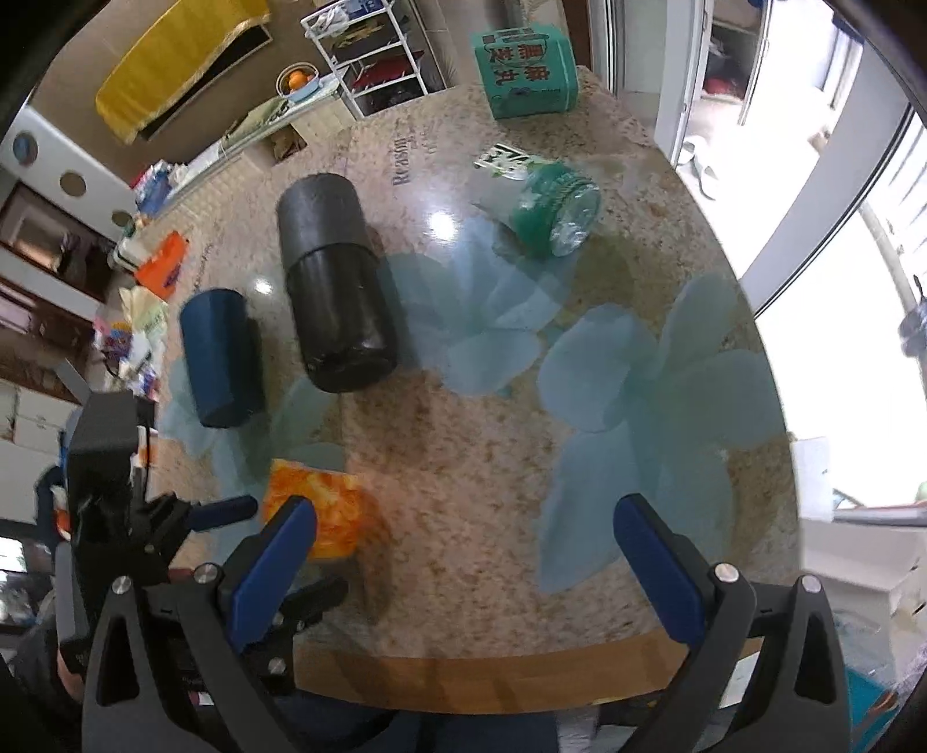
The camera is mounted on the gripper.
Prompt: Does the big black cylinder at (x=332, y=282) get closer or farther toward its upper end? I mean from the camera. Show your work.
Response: Ends: upper (x=317, y=174); lower (x=354, y=390)
Axis, lower to upper (right, down, forward): (-0.30, -0.93, 0.23)
Result: farther

